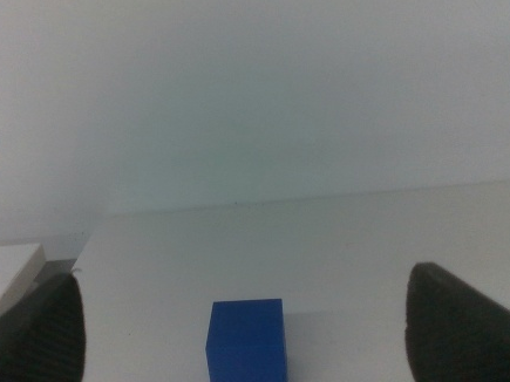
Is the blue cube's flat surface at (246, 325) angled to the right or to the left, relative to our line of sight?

left

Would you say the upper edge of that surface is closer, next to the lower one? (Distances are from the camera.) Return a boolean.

false

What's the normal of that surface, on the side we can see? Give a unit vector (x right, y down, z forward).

x=-0.12, y=-0.90, z=-0.42

